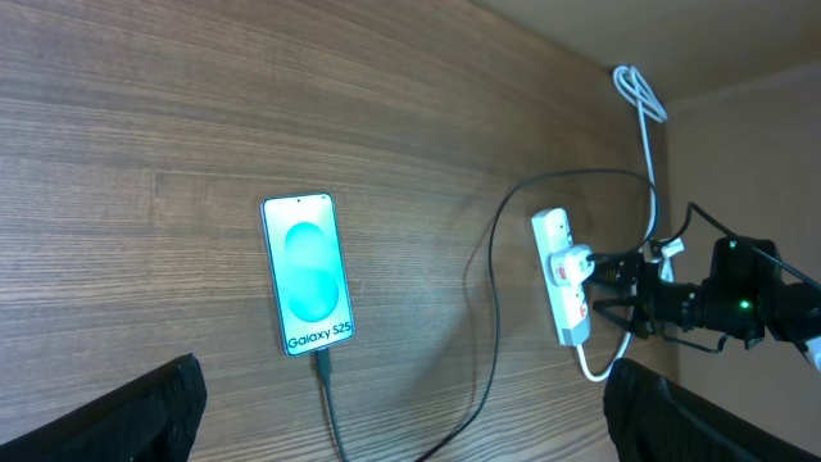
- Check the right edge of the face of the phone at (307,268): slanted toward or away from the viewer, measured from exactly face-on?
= away
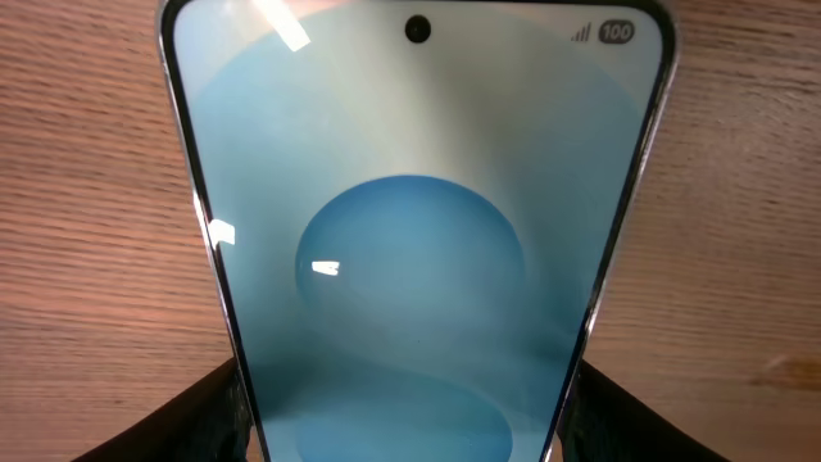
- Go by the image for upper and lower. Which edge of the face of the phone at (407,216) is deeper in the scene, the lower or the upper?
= lower
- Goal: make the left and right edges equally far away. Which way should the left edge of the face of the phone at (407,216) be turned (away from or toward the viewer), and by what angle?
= turn it away from the viewer by 1°
